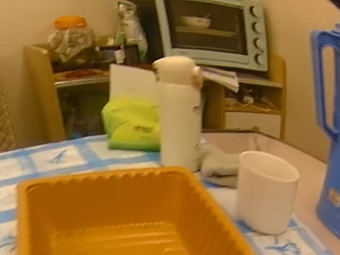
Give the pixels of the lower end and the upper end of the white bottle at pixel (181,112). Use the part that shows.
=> (178,168) and (181,55)
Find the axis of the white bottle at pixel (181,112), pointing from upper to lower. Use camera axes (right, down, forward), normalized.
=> [-0.10, 0.95, 0.29]
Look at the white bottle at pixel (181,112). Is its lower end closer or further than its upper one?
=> Further.
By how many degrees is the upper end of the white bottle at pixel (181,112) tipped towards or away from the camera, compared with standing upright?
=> 1 deg away.
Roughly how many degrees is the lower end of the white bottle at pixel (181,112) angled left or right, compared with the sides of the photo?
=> 1 deg left.
